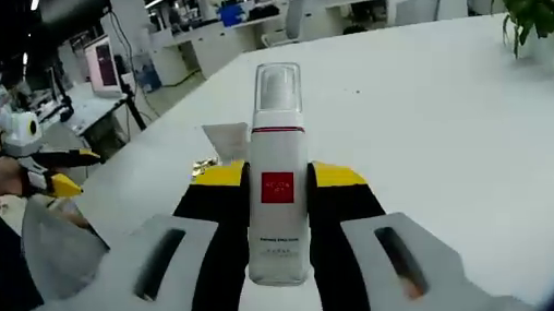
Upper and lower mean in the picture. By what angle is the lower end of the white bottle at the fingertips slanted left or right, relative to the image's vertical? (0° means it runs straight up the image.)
0 deg

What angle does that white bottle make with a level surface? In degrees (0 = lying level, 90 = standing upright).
36 deg

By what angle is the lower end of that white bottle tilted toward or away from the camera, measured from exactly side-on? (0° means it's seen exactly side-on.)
7 deg toward the camera

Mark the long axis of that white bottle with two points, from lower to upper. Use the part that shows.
(277, 285) and (278, 63)

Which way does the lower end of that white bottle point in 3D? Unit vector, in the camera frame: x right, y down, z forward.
x=-0.01, y=0.98, z=-0.19

